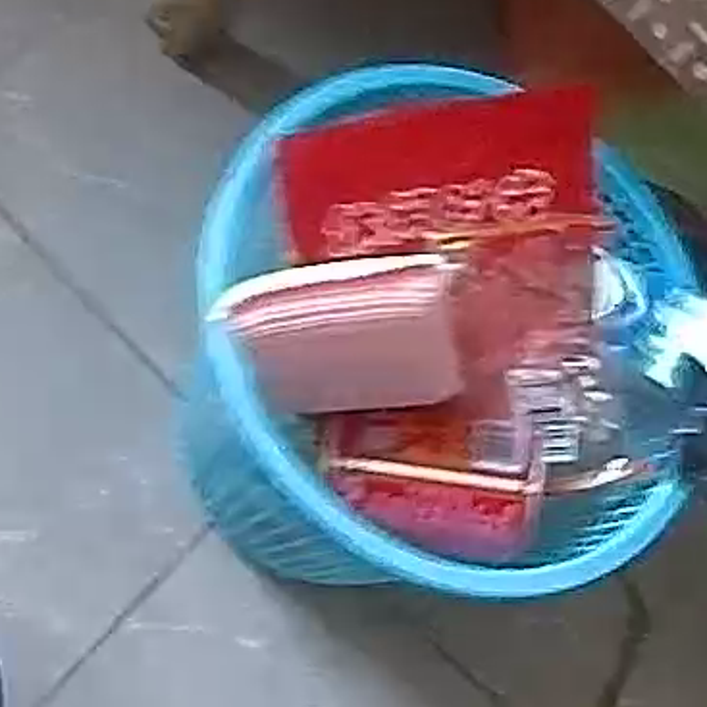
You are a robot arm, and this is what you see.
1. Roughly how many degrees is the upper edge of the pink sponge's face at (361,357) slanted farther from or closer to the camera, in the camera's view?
58° closer
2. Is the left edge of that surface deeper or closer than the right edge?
Closer
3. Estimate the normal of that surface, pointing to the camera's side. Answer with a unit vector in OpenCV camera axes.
(0.22, 0.82, -0.52)
